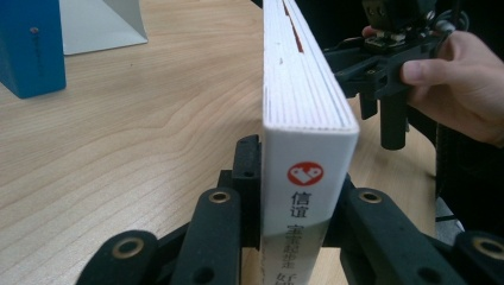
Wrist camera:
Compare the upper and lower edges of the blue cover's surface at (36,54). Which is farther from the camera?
Lower.

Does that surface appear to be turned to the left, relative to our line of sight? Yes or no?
No.

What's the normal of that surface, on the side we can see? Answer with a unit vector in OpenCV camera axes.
[0.73, 0.67, -0.17]

